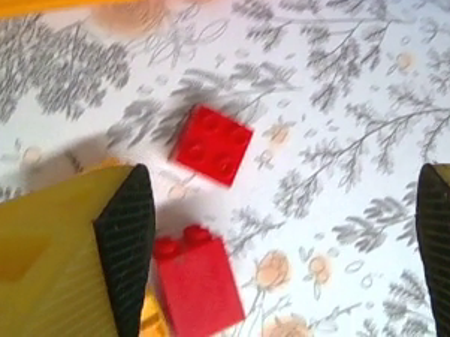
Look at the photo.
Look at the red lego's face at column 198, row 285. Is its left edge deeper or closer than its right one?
Closer

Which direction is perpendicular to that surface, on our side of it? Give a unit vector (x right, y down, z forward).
(0.31, 0.03, -0.95)

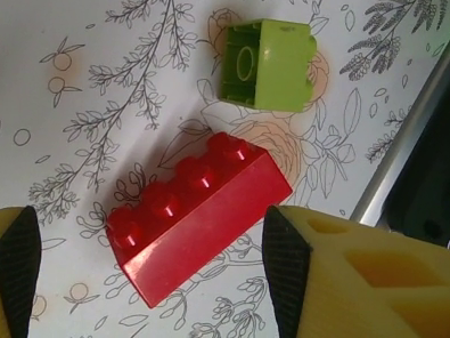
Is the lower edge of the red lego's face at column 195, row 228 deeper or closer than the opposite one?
Deeper

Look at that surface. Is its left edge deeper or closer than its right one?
Closer

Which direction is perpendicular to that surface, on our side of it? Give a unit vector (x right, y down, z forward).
(0.39, 0.24, -0.89)

